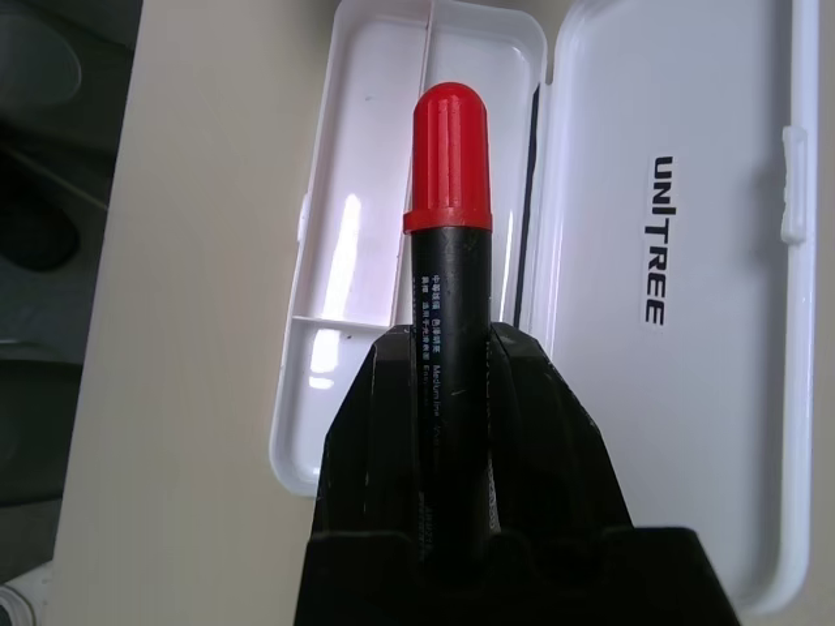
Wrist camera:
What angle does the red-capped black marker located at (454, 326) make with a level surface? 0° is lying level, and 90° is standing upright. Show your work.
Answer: Ends: lower (457, 575); upper (450, 83)
Axis, upper to lower (right, down, forward): (0.01, 1.00, -0.08)
Up: (0.10, -0.09, -0.99)
Result: 1°.
